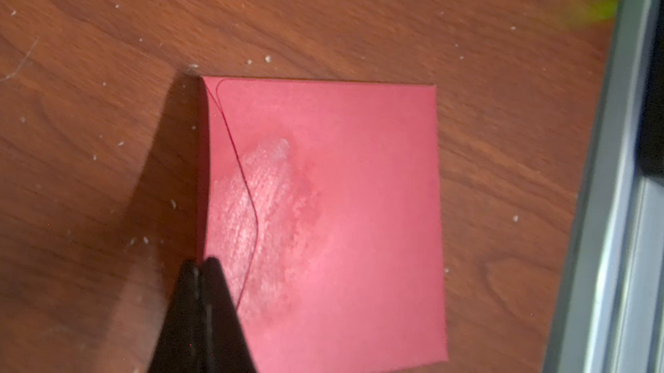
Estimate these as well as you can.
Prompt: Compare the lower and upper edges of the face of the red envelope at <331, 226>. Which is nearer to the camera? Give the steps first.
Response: Normal (right, down, forward): (0.59, 0.15, -0.80)
Result: Upper.

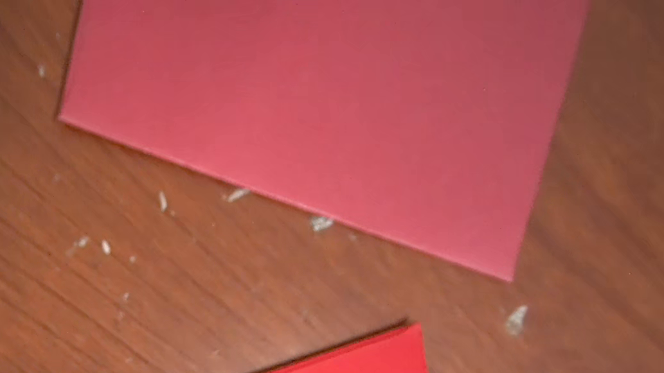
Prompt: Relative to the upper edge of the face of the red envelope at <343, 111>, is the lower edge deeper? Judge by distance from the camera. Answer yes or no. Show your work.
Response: Normal (right, down, forward): (0.52, -0.27, -0.81)
Result: No.

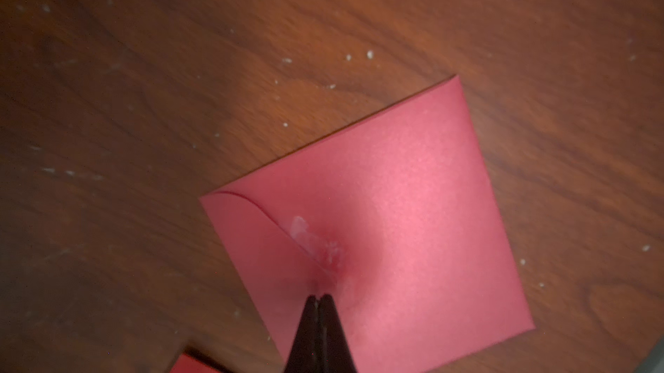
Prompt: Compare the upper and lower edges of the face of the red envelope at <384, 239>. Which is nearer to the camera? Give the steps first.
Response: Normal (right, down, forward): (0.05, 0.25, -0.97)
Result: Upper.

